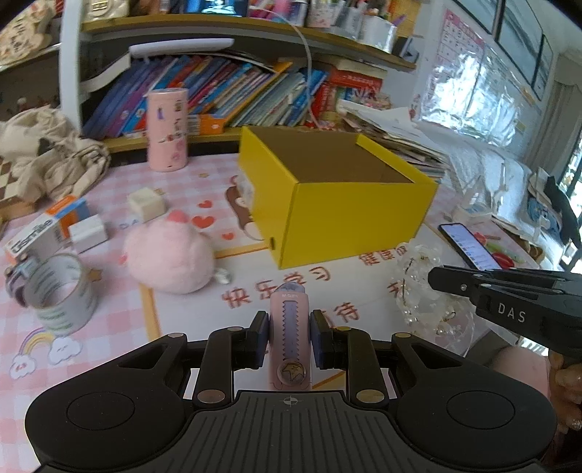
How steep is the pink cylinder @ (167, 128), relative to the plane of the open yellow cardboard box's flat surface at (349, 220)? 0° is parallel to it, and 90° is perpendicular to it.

2 deg

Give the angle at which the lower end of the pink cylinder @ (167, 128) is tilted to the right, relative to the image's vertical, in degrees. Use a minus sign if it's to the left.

-1

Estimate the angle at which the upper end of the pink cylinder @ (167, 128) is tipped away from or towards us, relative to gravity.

Away by 2 deg

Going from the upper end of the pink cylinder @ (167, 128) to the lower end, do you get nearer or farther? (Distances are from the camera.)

Farther

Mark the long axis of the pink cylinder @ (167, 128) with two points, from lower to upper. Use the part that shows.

(167, 172) and (169, 86)

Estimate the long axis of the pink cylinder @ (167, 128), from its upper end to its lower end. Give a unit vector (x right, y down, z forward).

[-0.18, 0.81, 0.56]

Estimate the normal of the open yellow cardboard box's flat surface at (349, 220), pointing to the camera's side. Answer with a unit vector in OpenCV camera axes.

[0.39, 0.62, -0.69]

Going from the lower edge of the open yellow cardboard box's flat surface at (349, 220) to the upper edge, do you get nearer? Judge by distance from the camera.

Yes

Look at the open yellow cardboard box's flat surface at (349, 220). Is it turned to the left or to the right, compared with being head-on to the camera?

Right

